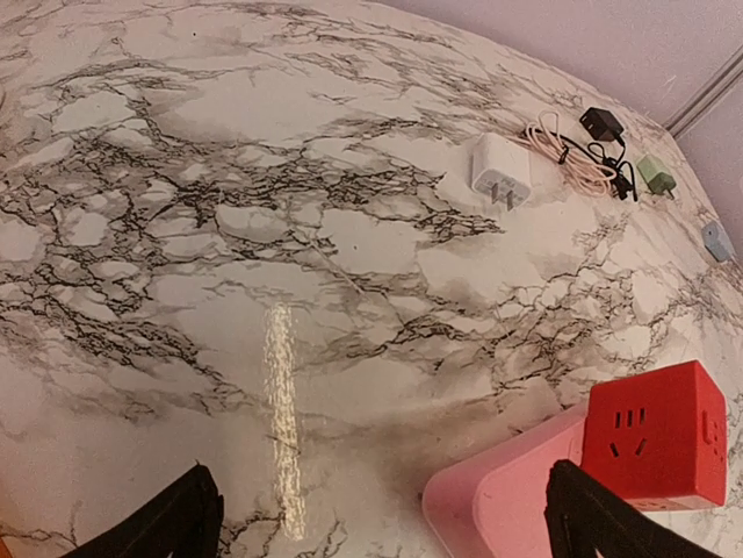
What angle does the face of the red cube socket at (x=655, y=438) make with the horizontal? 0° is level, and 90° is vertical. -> 77 degrees.
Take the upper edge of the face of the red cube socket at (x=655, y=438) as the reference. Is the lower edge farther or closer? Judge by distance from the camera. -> Closer.
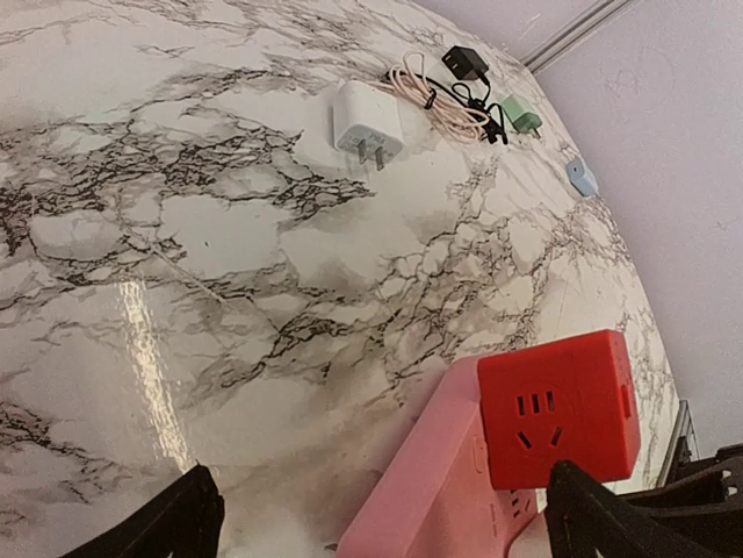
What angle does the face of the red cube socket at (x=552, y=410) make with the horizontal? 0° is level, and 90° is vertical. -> 75 degrees.
